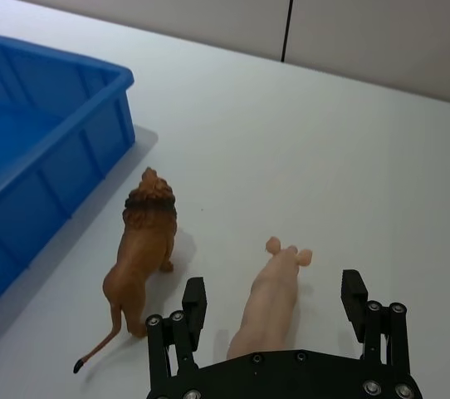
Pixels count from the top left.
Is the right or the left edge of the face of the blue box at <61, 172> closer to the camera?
Left
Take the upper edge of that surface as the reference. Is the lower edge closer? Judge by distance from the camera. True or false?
False
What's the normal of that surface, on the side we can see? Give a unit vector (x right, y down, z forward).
x=0.94, y=0.32, z=-0.13
